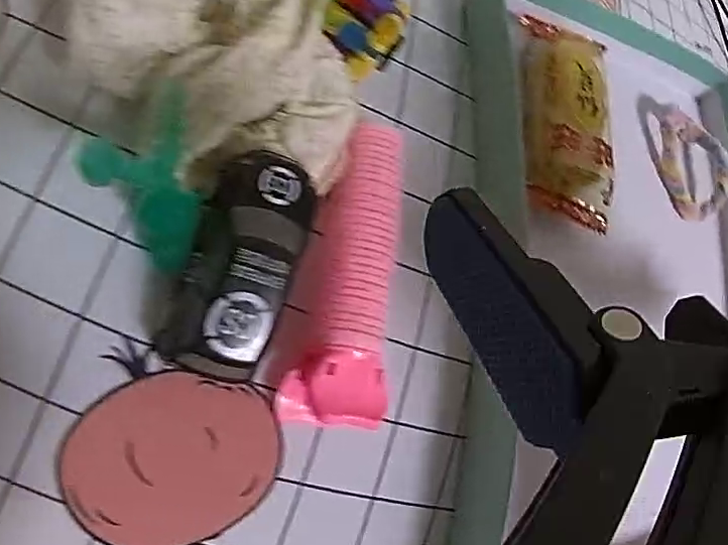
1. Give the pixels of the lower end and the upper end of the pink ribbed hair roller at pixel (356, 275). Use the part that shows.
(330, 426) and (371, 123)
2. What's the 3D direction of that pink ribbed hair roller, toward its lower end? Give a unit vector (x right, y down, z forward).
[-0.09, 0.95, -0.30]
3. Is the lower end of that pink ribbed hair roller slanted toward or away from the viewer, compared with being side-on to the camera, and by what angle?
Toward the viewer by 18 degrees.
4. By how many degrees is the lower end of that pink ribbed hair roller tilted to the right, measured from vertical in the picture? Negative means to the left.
-8
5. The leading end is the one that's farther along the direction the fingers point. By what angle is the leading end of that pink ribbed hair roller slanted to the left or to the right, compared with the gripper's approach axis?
To the right by 18 degrees.
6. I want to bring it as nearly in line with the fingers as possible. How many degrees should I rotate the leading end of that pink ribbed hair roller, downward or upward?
Turn it downward by 36 degrees.
